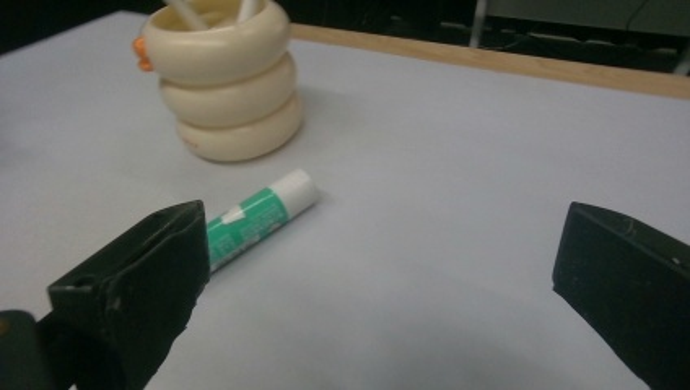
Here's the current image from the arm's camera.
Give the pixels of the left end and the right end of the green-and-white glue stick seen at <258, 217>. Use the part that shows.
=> <199, 255> and <313, 182>
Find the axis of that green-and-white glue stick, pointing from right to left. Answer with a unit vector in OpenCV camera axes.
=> x=-0.72, y=0.51, z=-0.47
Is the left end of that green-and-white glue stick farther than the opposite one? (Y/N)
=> N
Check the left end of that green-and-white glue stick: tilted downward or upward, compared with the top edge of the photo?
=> down
